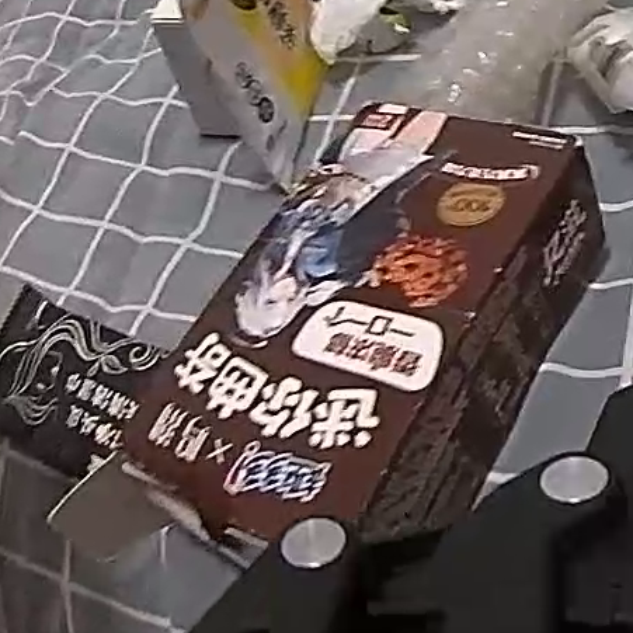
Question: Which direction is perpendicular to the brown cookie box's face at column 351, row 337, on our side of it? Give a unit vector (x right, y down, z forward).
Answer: [-0.43, -0.62, -0.65]

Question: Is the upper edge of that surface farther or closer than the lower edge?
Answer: farther

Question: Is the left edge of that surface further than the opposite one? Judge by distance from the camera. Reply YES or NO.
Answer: YES

